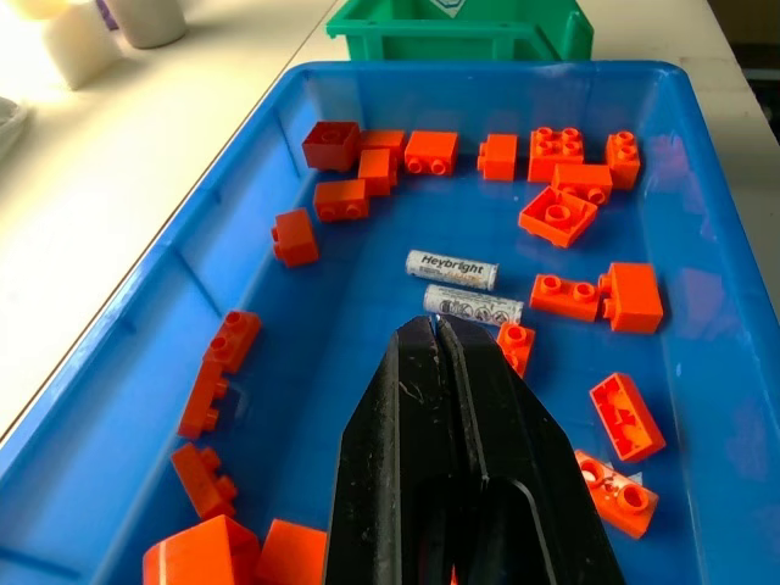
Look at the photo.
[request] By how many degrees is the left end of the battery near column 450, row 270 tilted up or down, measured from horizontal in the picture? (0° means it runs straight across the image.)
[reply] 11 degrees up
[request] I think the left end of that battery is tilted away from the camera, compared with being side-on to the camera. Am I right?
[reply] yes
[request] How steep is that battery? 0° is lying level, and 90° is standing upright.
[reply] 0 degrees
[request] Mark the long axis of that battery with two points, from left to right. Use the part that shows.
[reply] column 406, row 261 and column 496, row 279
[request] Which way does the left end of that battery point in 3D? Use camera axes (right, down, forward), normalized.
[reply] x=-0.92, y=-0.20, z=0.34
